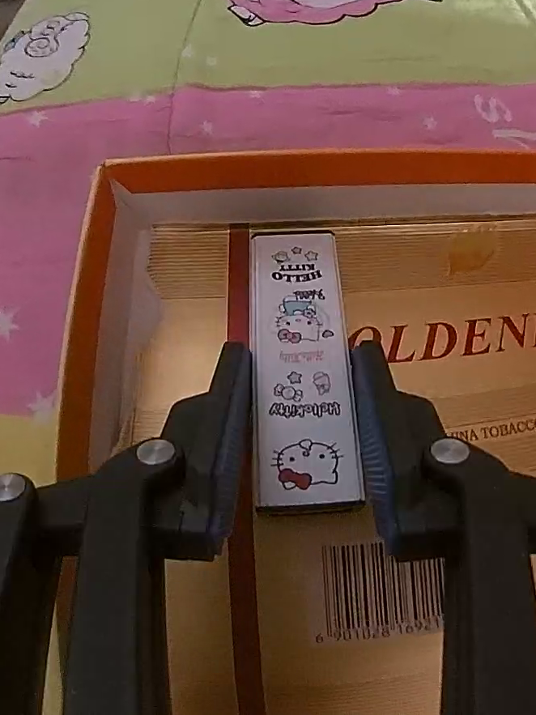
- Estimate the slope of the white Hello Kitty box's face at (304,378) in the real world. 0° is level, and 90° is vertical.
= 4°.
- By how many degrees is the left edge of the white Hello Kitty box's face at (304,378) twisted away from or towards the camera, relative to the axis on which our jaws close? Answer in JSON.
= {"direction": "towards", "degrees": 2}
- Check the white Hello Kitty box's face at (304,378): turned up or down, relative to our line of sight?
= Up.
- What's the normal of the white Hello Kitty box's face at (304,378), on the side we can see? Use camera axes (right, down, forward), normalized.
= x=-0.01, y=-0.38, z=-0.92
